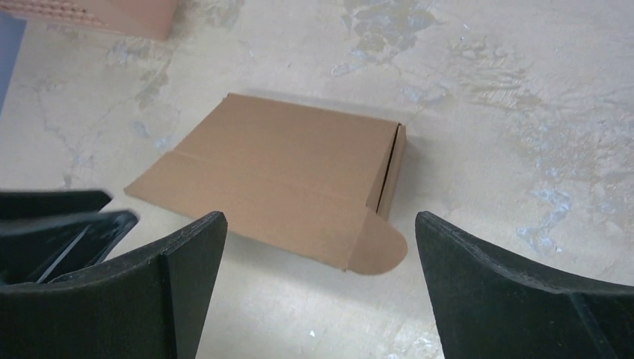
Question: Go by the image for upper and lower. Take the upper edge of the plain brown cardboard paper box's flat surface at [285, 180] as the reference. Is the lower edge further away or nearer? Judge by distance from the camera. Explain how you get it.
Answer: Normal (right, down, forward): [-0.10, -0.67, -0.73]
Result: Nearer.

